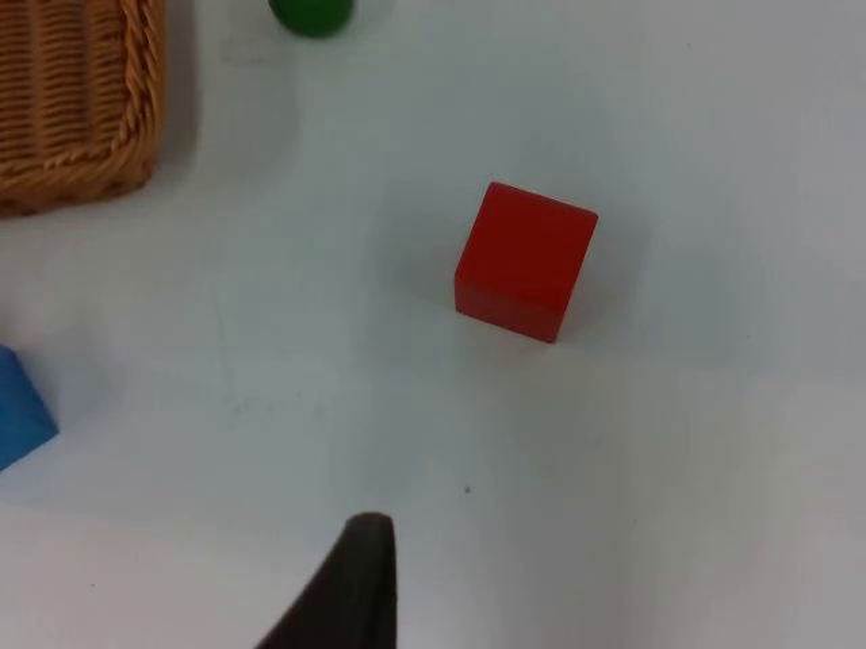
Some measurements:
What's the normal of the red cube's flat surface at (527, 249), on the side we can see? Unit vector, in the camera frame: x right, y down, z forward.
[-0.05, -0.29, -0.95]
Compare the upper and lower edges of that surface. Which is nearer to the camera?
The lower edge
